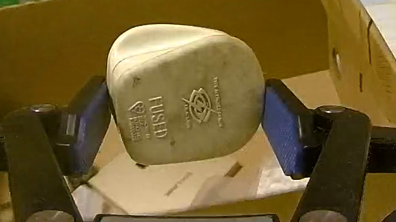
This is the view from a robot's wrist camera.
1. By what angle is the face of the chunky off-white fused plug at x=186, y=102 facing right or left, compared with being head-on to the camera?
8° right
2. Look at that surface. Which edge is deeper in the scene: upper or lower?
lower
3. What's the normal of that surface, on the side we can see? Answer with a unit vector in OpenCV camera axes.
[0.15, 0.37, -0.92]
